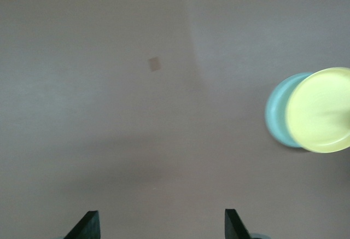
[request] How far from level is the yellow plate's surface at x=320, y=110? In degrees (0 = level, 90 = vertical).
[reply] 1 degree.
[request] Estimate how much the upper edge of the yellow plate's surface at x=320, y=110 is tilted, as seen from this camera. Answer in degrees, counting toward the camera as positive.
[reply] 7
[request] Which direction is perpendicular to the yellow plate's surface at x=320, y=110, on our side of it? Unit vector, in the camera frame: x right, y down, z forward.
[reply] [-0.05, 0.12, -0.99]
